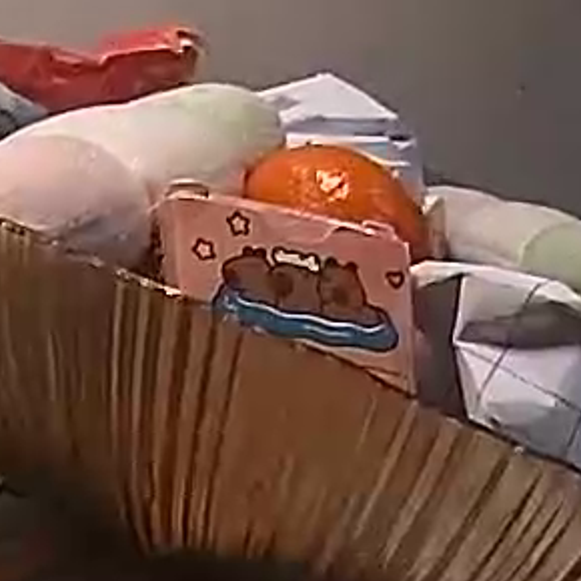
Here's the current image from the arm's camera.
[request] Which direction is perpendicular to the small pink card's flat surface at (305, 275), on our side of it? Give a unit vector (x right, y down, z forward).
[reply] x=0.38, y=-0.28, z=-0.88
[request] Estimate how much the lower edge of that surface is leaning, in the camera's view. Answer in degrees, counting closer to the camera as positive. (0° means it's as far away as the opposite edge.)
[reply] 18
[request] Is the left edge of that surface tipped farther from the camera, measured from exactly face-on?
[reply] No
